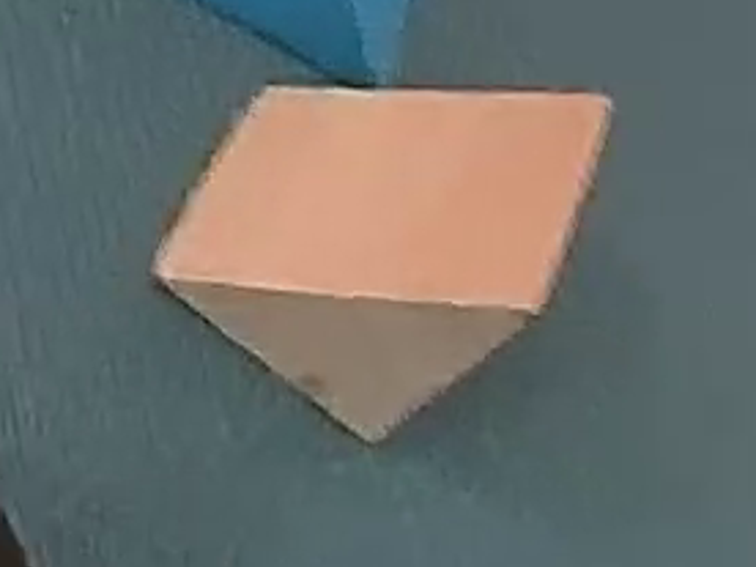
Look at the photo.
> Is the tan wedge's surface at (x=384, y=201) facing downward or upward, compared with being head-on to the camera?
up
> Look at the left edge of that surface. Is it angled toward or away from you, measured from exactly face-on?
away
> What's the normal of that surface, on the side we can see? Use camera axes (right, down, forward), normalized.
[-0.22, -0.70, -0.68]
